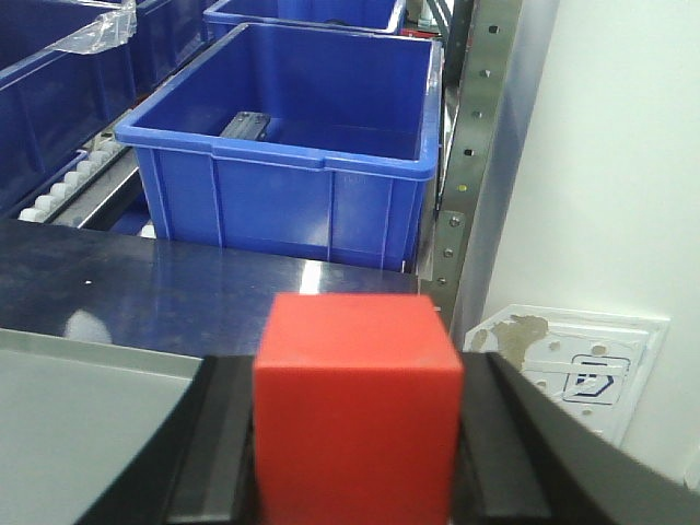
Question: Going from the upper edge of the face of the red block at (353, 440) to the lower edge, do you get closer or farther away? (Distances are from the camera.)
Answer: Farther away.

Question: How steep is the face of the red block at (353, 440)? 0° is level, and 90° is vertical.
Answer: 84°.

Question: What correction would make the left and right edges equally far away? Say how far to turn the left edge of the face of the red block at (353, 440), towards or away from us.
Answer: Turn it away from us by 6°.

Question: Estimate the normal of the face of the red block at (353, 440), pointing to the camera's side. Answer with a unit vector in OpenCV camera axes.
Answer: (0.07, 0.43, -0.90)

